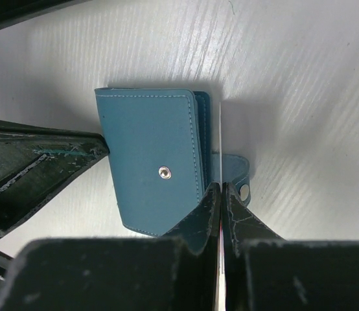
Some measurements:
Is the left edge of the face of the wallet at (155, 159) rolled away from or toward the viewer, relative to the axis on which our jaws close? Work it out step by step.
Normal (right, down, forward): x=-0.49, y=0.34, z=-0.80
Line between the fingertips: x=0.99, y=0.00, z=-0.16
Result: Away.
